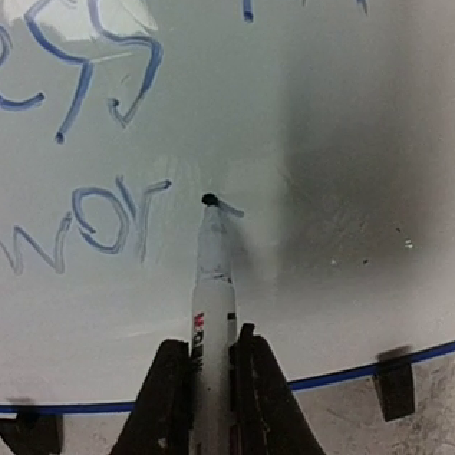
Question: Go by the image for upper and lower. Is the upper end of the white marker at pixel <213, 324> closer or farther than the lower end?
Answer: Farther

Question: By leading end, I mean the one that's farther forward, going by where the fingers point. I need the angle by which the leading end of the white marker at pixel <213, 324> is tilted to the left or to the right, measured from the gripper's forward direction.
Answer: 1 deg right

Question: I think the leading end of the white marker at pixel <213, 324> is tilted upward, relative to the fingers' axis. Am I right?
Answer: No

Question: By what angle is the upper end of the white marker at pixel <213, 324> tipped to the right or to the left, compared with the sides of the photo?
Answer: 0 deg

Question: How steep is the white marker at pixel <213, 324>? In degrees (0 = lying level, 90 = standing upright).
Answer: 36 deg

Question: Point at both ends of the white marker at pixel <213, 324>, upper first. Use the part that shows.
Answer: <214, 194> and <212, 454>

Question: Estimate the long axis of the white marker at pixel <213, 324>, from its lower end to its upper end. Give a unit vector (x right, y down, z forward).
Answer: [-0.02, -0.52, 0.85]

